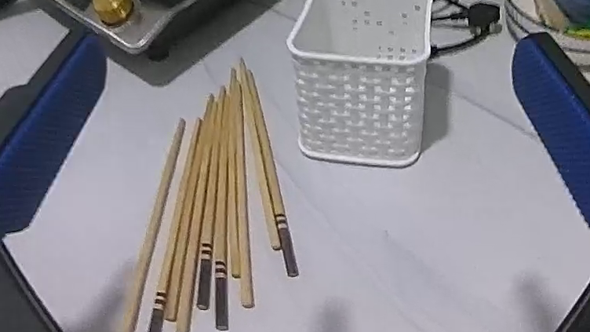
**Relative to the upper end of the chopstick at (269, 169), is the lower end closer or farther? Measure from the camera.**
Closer.

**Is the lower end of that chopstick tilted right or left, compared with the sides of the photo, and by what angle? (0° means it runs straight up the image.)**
Right by 12 degrees.

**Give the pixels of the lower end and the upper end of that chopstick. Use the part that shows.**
(294, 276) and (247, 60)

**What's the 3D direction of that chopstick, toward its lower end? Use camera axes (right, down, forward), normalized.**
[0.19, 0.76, -0.63]

